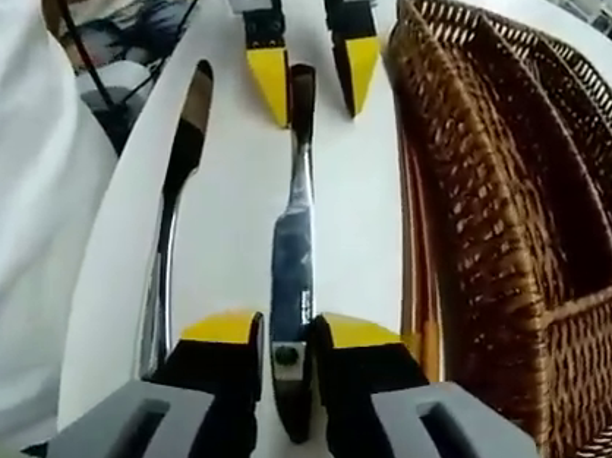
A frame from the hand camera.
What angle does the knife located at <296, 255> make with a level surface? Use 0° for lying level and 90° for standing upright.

1 deg.

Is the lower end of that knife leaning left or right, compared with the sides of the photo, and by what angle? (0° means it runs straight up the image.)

Left by 3 deg.

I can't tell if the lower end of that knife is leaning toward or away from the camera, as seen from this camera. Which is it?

Toward.

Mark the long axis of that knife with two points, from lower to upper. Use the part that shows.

<283, 442> and <304, 65>

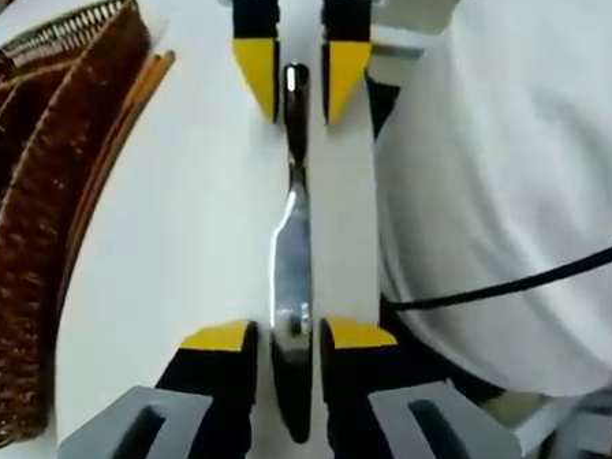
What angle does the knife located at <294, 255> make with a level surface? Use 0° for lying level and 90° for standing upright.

1 deg.

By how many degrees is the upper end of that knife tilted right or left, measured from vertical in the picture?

Right by 1 deg.

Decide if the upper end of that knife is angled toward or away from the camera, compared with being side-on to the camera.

Away.

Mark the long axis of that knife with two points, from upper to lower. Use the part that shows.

<294, 64> and <288, 443>

